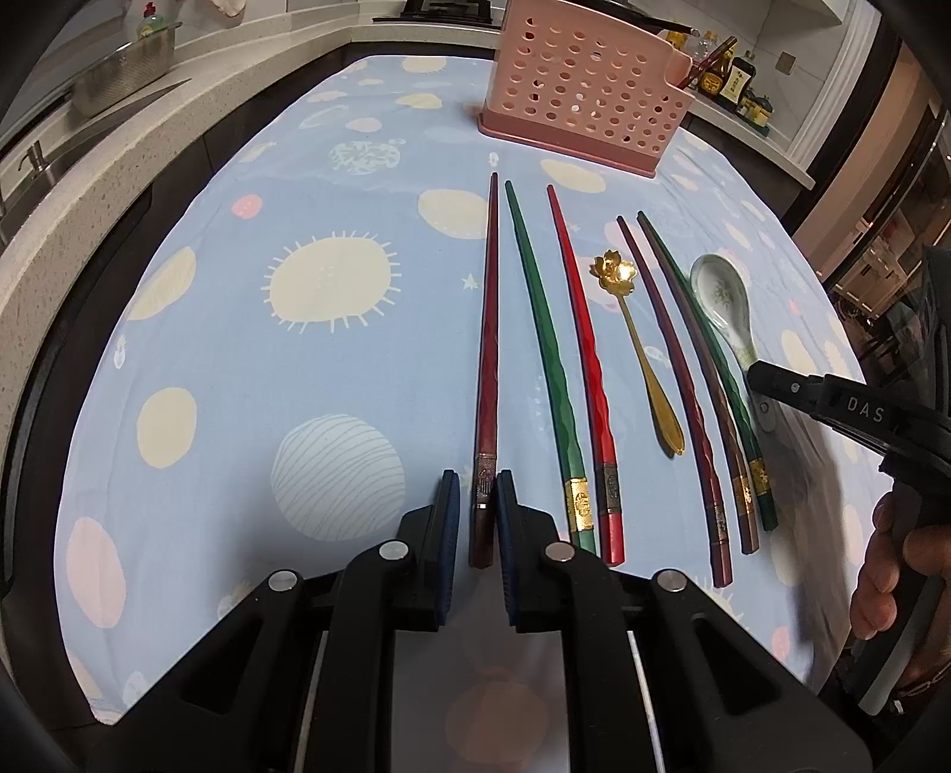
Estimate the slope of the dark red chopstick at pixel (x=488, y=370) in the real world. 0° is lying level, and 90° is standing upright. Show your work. Ends: lower (x=480, y=569); upper (x=494, y=172)
Axis, upper to lower (right, down, forward): x=-0.05, y=0.88, z=-0.48
Up: x=0.17, y=-0.46, z=-0.87
Result: 0°
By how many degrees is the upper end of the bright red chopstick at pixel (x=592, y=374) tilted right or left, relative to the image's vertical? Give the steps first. Ends: upper (x=549, y=185); lower (x=613, y=567)
Result: Left by 10°
